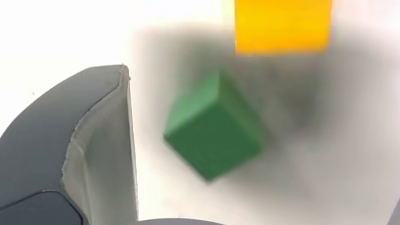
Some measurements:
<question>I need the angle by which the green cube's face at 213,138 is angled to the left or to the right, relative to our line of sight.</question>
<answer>To the left by 3°</answer>
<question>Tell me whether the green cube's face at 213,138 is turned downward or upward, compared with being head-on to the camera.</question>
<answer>Downward</answer>
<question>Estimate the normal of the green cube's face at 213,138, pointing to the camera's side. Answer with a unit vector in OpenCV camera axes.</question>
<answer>x=-0.07, y=0.47, z=-0.88</answer>
